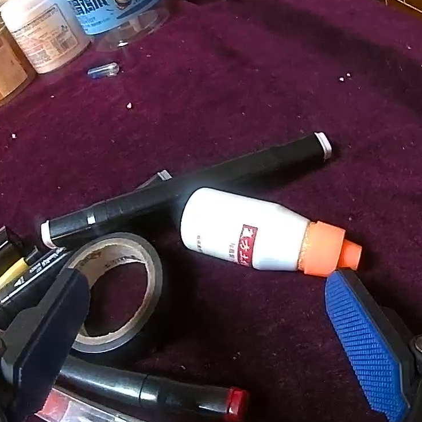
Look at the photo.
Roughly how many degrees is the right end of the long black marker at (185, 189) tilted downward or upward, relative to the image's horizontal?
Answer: 19 degrees upward
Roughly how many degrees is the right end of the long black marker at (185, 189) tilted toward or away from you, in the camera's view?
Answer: 0 degrees
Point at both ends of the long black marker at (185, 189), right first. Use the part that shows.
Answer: (329, 140) and (41, 237)
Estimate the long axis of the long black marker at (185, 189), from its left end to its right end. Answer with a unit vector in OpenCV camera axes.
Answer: (0.94, -0.33, 0.04)
